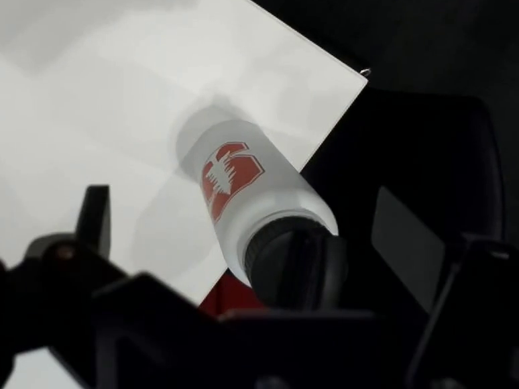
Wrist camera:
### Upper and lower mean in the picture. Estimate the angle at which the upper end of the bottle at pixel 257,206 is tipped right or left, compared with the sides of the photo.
30 degrees left

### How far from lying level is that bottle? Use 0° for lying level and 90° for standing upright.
85 degrees

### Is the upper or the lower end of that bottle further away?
upper

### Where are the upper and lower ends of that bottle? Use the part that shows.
202,109 and 318,313

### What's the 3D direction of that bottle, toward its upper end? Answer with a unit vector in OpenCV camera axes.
(-0.28, -0.48, 0.83)

